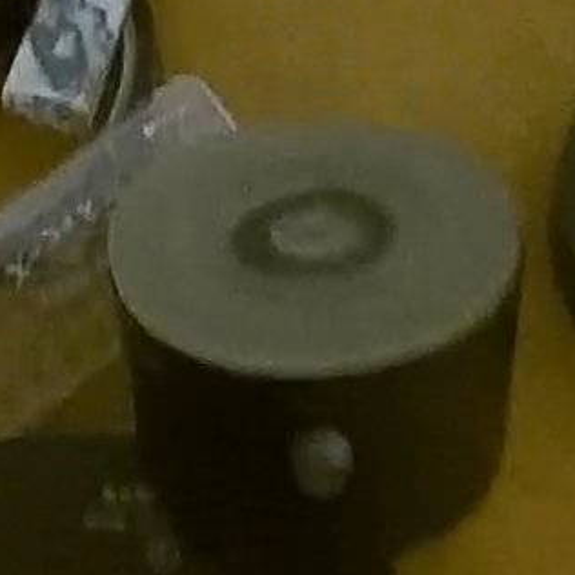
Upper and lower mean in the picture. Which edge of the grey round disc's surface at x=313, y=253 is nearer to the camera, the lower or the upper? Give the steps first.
Normal (right, down, forward): (-0.05, -0.69, -0.72)
Result: the lower edge
